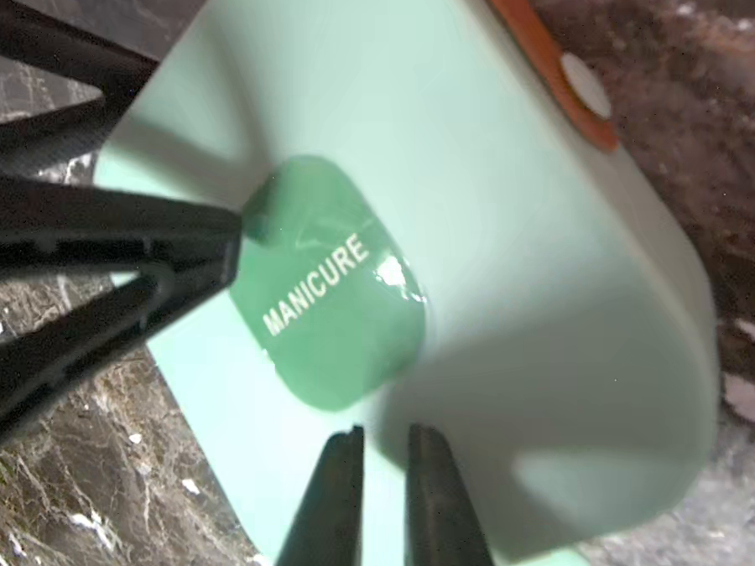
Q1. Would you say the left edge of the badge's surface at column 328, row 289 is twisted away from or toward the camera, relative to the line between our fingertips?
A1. Away from the camera.

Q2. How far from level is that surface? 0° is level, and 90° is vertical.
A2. 1 degree.

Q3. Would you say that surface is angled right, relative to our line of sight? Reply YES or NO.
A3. NO

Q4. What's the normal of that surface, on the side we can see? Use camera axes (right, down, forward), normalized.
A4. (-0.51, 0.36, -0.78)

